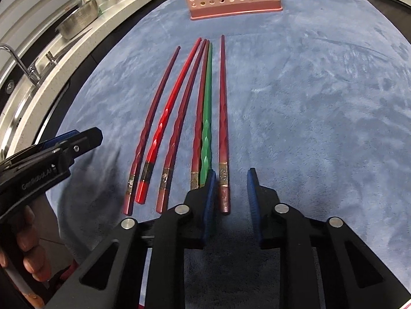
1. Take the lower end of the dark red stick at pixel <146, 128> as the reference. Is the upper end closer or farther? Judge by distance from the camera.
farther
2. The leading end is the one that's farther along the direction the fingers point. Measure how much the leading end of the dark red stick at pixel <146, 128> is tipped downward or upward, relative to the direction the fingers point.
45° up
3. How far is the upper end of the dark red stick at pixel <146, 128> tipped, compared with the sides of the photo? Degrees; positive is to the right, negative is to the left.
17
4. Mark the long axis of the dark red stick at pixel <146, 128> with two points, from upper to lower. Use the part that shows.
<179, 46> and <126, 215>
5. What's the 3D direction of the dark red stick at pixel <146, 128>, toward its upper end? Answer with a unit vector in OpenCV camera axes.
[0.12, -0.92, 0.37]
